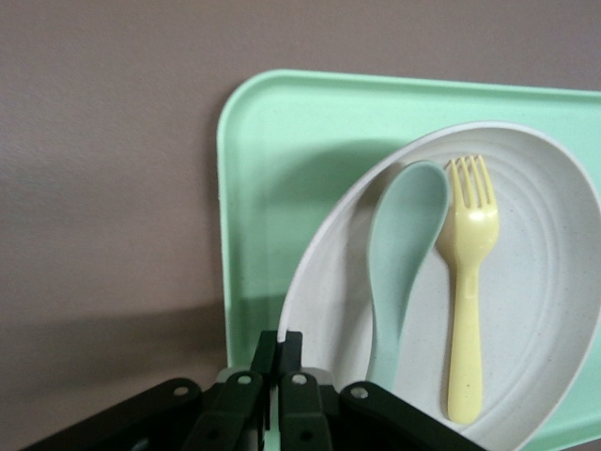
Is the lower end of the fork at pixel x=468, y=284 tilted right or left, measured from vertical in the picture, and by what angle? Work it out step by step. Ends: lower x=463, y=423; upper x=471, y=155
Result: 2 degrees left
